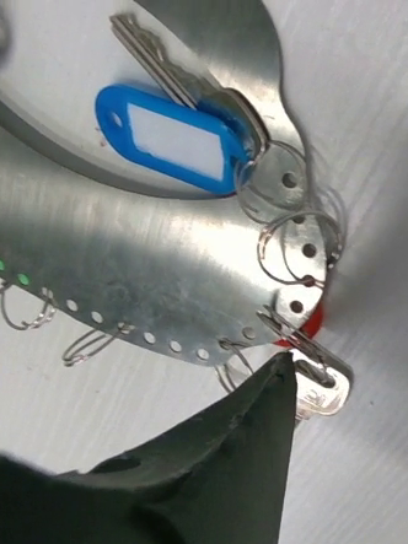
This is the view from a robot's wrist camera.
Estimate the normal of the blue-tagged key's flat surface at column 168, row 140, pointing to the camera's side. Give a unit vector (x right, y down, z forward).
x=-0.55, y=0.47, z=-0.69

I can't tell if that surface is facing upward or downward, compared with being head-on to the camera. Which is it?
down

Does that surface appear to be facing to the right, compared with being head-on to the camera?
no

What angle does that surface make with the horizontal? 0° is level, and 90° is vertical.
7 degrees

